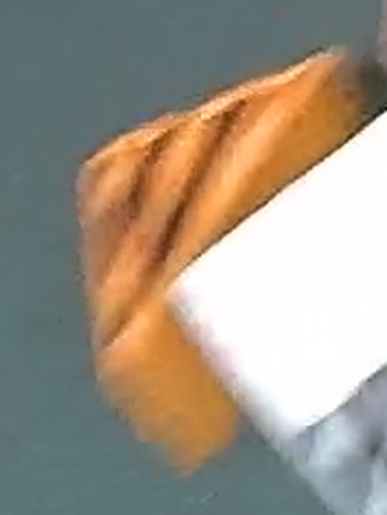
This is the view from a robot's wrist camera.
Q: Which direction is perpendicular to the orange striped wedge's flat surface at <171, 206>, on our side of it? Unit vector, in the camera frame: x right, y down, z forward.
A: x=-0.41, y=-0.55, z=-0.73
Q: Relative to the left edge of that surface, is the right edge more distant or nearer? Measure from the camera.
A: nearer
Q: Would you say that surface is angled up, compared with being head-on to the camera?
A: yes
